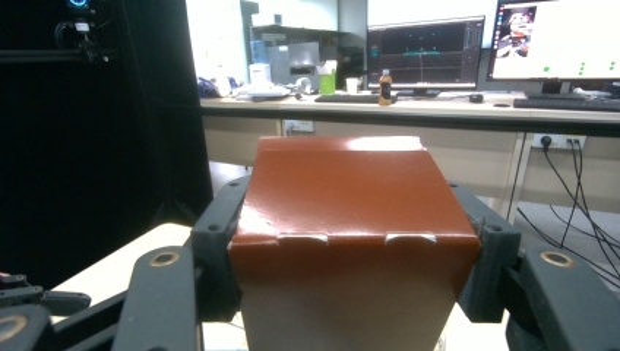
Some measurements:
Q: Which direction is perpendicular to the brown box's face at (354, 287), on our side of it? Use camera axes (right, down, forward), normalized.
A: (0.03, 0.55, -0.83)
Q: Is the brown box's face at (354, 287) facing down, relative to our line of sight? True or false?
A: true
